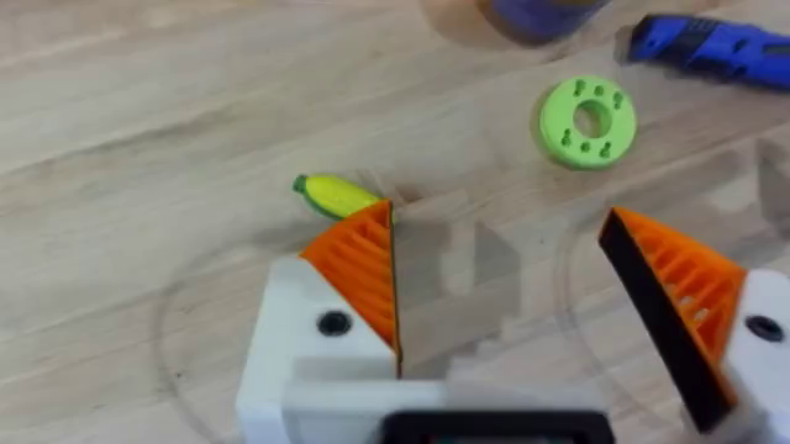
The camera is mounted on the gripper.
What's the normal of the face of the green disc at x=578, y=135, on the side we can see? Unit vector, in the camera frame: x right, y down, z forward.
[0.00, -0.10, -1.00]

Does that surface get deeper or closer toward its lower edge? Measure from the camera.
Closer

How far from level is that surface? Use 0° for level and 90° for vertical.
10°

